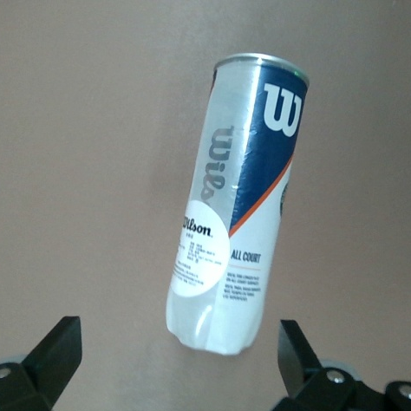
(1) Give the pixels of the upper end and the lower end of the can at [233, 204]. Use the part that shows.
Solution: [261, 53] and [206, 351]
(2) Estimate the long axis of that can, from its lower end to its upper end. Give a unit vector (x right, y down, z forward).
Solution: [0.18, -0.98, 0.01]
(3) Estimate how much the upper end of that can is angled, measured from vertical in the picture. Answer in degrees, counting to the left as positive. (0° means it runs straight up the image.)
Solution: -11
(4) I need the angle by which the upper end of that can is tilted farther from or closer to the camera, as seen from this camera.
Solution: farther from the camera by 2 degrees
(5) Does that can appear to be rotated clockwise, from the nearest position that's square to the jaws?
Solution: yes
